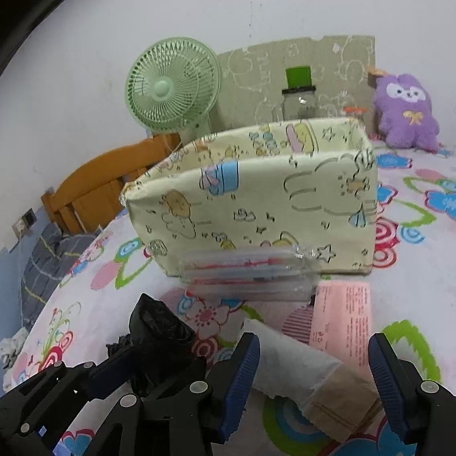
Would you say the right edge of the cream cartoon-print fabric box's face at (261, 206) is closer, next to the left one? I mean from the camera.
yes
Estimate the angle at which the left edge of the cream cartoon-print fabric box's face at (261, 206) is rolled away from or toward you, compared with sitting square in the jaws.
3° away
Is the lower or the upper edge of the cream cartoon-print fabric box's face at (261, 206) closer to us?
upper
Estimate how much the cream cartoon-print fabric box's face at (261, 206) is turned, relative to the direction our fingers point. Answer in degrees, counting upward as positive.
-32
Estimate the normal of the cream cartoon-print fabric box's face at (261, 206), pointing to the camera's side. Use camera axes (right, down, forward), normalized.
[-0.31, 0.59, -0.75]
